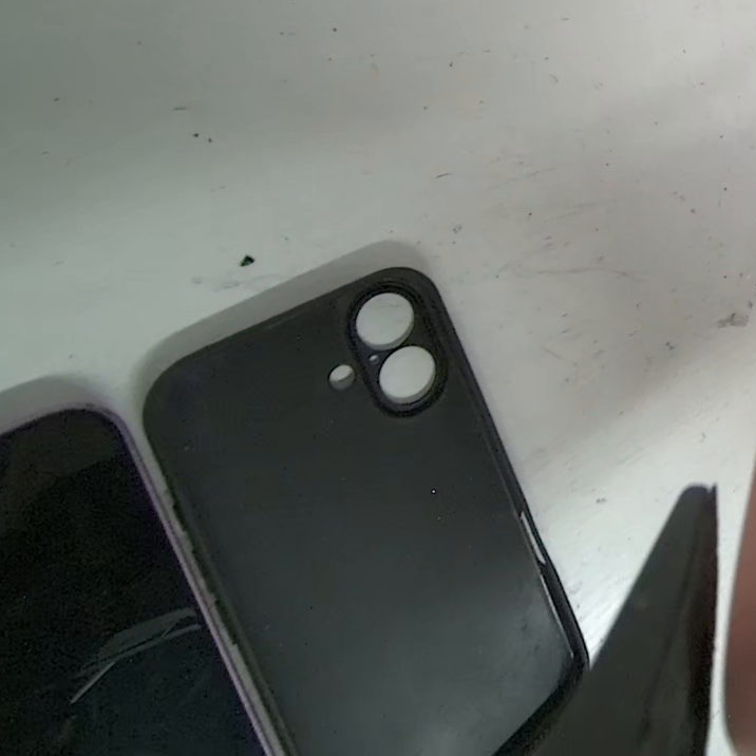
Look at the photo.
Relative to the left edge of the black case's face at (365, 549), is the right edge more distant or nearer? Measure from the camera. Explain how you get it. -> Normal (right, down, forward): [0.26, -0.01, -0.96]
Result: more distant
